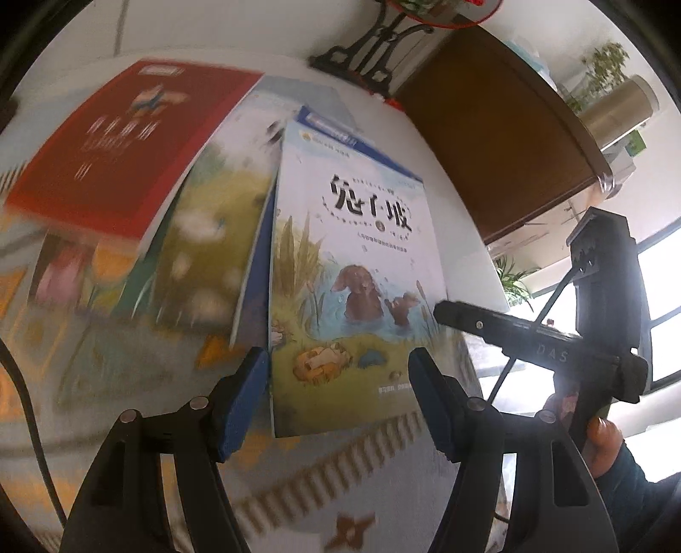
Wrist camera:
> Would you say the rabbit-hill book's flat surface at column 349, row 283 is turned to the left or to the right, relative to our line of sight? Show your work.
Normal (right, down, forward): [0.56, -0.34, -0.76]
Result: To the right.
